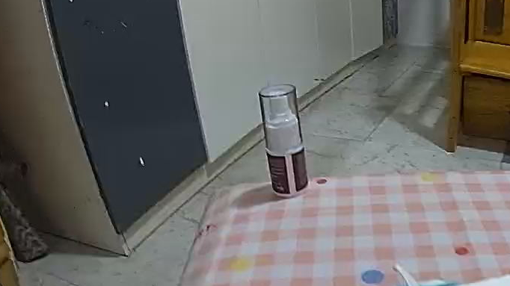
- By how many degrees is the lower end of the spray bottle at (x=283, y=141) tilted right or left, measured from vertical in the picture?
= 9 degrees right
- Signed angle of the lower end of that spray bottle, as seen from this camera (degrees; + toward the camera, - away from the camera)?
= -14
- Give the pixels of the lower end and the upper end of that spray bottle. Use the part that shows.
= (x=293, y=196) and (x=274, y=85)
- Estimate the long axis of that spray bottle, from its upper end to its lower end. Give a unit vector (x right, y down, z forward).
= x=0.19, y=0.96, z=0.23
